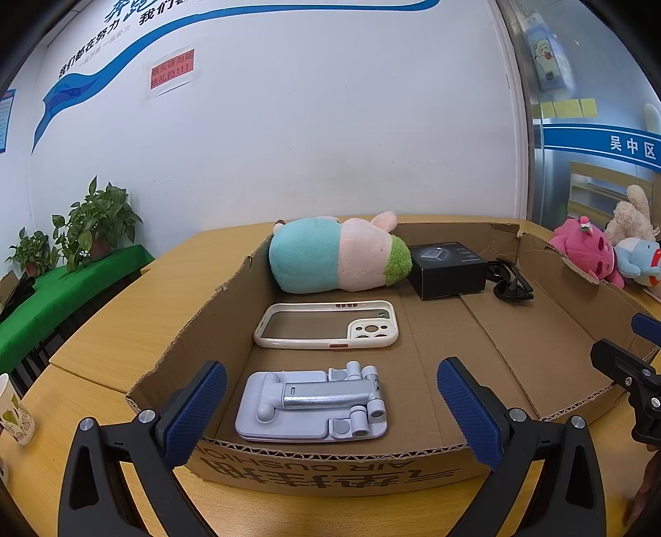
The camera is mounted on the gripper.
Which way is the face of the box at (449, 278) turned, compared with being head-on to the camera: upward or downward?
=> Down
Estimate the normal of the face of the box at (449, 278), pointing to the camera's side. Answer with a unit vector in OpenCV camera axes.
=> (-0.02, 0.32, -0.95)
